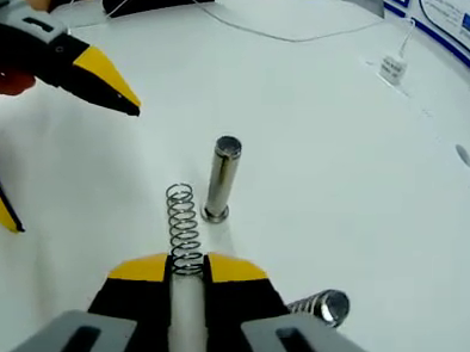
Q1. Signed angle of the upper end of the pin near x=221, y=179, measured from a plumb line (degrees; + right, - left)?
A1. -1

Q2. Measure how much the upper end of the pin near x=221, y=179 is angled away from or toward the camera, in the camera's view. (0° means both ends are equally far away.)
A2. Toward the camera by 56°

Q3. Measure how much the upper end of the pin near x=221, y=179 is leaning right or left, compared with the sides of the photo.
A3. Right by 10°

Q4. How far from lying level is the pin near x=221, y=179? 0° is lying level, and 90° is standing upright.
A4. 89°

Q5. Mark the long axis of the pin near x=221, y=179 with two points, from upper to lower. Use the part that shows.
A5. x=229, y=135 and x=213, y=222

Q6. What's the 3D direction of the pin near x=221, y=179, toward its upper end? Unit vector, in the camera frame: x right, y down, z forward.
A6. x=0.14, y=-0.60, z=-0.79

